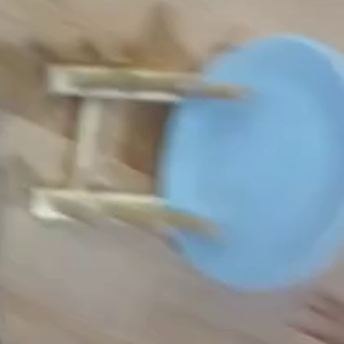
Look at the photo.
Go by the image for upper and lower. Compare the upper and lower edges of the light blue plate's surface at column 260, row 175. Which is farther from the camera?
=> upper
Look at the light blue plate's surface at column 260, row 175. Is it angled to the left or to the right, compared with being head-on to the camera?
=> left
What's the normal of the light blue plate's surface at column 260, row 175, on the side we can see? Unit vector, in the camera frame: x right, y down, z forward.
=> x=-0.82, y=-0.14, z=-0.56
